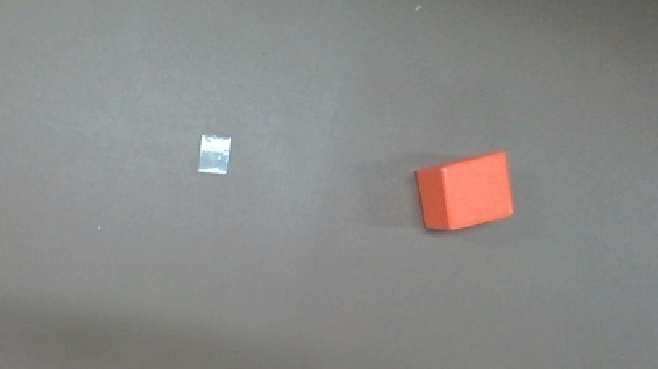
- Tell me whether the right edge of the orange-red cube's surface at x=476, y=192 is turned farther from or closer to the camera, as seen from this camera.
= farther
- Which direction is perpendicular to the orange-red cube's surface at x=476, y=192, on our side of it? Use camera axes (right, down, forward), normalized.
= x=0.27, y=-0.01, z=-0.96
